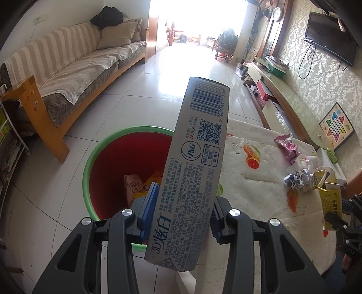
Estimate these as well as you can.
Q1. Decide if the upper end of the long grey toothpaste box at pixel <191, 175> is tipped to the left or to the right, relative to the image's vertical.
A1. Right.

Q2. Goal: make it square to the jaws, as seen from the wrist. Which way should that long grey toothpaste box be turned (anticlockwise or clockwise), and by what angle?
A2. Turn it 15 degrees anticlockwise.

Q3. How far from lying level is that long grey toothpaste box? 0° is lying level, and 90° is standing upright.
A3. 22 degrees.

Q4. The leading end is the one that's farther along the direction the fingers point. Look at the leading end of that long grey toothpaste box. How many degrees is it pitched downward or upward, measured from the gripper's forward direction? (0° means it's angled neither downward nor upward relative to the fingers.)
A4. 60 degrees up.

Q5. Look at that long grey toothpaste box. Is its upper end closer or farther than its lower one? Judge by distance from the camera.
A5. Farther.

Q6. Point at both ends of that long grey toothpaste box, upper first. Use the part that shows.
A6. <210, 79> and <167, 268>

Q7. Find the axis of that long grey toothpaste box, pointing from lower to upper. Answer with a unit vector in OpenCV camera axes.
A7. x=0.23, y=-0.93, z=0.29

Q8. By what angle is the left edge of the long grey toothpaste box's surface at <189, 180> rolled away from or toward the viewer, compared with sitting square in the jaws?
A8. 2 degrees toward.

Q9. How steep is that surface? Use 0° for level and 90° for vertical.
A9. 22 degrees.

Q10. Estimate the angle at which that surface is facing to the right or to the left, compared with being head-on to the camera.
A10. 6 degrees right.

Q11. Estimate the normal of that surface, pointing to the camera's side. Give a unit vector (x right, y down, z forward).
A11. x=0.05, y=-0.29, z=-0.96

